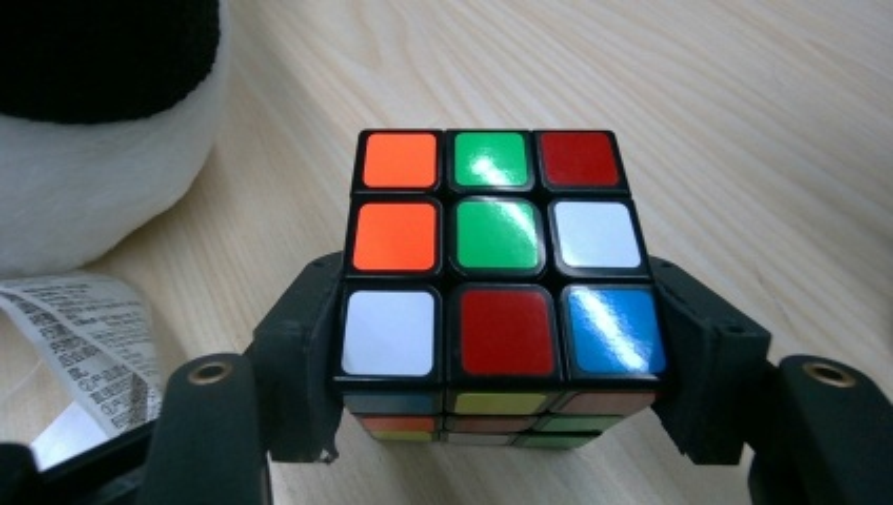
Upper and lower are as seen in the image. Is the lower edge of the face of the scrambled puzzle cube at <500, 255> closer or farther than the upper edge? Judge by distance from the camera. closer
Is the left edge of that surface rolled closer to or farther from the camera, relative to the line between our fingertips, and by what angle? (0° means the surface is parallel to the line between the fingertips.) 0 degrees
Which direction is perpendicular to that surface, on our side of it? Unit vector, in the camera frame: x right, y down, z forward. [0.01, -0.49, -0.87]
